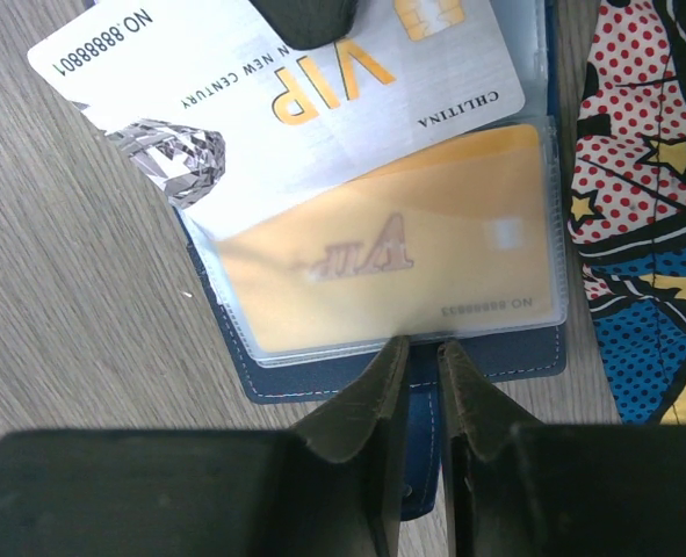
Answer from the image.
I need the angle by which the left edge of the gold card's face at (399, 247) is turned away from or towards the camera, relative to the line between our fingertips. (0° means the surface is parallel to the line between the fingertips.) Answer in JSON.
{"direction": "away", "degrees": 2}
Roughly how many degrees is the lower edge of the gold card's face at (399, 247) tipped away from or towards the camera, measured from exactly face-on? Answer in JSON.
{"direction": "away", "degrees": 27}
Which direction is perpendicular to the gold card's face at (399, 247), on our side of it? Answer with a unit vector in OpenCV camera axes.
x=-0.19, y=0.50, z=-0.84
